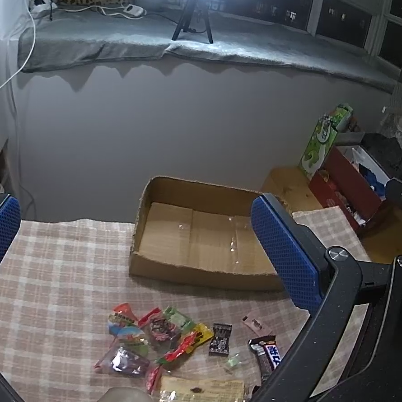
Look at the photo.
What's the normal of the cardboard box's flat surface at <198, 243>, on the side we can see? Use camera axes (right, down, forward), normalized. [0.24, -0.68, -0.70]
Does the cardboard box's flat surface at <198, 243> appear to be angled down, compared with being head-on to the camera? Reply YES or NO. NO
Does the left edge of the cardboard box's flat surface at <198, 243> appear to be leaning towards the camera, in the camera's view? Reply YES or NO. YES
